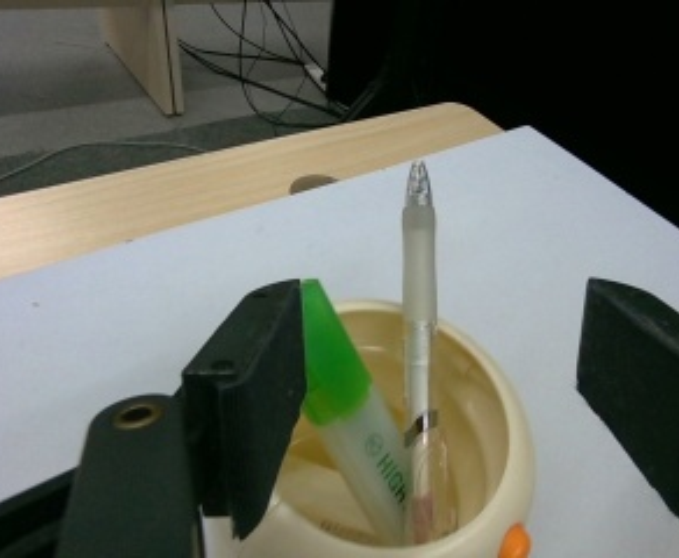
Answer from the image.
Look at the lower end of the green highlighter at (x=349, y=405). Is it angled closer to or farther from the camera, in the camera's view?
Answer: Farther.
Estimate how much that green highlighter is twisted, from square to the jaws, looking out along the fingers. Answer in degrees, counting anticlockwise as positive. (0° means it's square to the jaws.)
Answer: 17
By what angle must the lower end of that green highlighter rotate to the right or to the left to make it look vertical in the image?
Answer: Turn it 20 deg left.
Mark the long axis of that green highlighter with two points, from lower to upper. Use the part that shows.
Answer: (x=400, y=544) and (x=303, y=280)
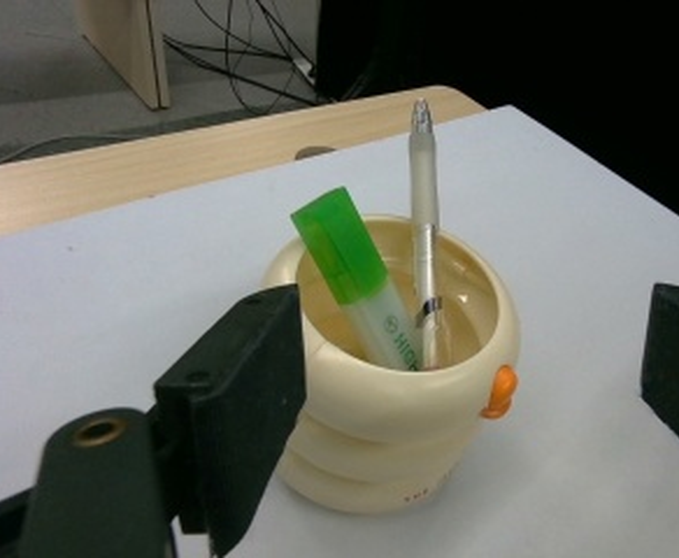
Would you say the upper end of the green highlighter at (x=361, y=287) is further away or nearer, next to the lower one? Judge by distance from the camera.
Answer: Nearer.
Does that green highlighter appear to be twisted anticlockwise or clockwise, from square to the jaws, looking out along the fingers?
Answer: Anticlockwise.
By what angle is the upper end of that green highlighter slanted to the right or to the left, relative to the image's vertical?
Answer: 28 deg left.
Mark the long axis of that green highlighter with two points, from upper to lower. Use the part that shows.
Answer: (x=314, y=198) and (x=406, y=374)
